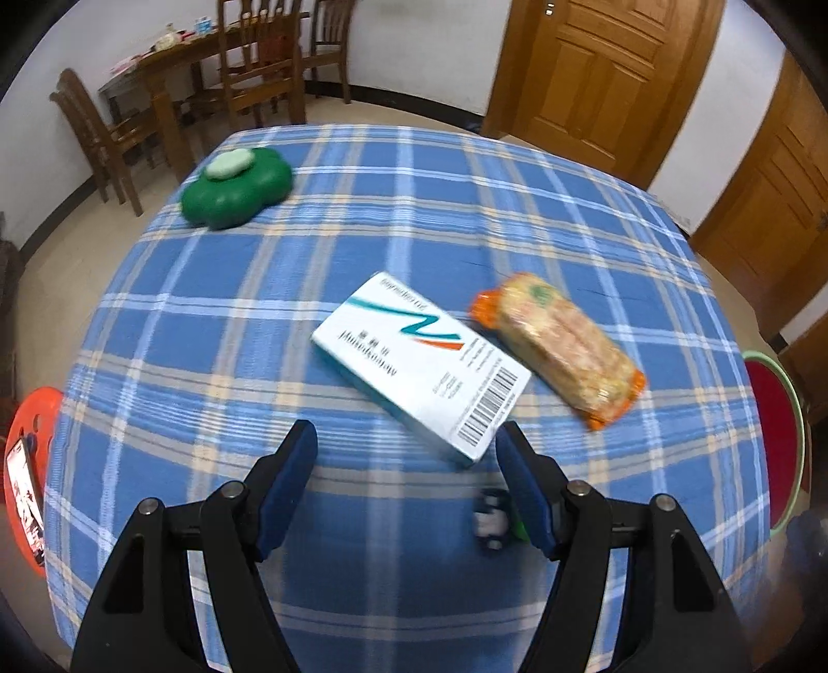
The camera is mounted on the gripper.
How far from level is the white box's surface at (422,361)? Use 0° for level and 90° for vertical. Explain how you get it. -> Normal (right, down, forward): (0.03, -0.50, -0.87)
Up: (0.09, -0.52, -0.85)
Result: 4 deg
